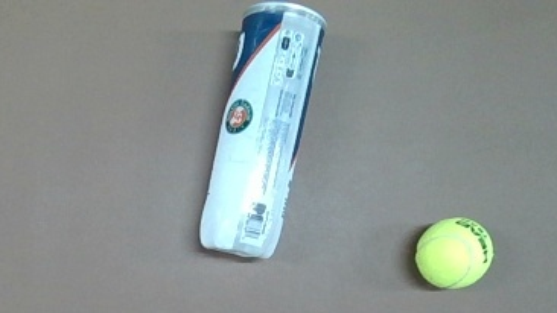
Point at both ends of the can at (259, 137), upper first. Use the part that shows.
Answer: (287, 2) and (235, 254)
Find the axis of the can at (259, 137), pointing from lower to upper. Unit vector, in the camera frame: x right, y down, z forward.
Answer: [0.18, -0.96, 0.22]
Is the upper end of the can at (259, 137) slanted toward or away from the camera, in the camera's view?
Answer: Away from the camera.
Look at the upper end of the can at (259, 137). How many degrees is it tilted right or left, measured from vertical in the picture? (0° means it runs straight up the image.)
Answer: Right by 12 deg.
